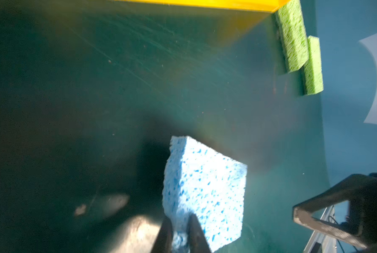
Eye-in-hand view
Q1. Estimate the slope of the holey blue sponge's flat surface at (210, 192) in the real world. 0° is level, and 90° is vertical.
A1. 7°

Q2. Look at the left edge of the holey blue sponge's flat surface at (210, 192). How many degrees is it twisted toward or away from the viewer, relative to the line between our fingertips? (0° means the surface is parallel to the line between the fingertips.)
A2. 38° toward

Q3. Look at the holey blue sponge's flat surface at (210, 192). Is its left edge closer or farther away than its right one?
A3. closer

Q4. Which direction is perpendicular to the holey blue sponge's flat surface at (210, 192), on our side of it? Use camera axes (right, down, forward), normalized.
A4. x=0.67, y=-0.15, z=-0.73

